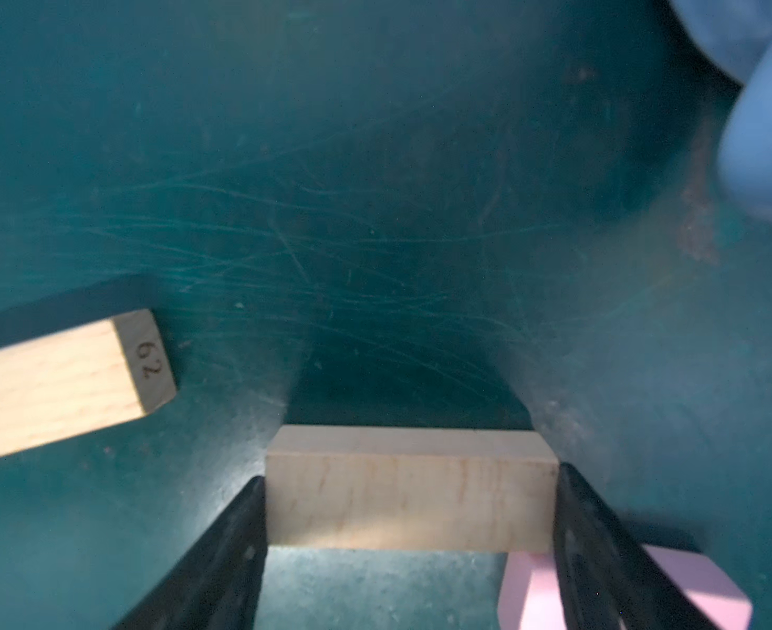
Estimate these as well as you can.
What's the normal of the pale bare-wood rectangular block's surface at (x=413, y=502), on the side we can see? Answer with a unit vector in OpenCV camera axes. (0.02, 0.12, -0.99)
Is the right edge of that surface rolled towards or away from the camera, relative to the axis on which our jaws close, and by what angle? 2° away
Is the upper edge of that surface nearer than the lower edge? yes
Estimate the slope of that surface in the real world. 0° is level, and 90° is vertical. 4°
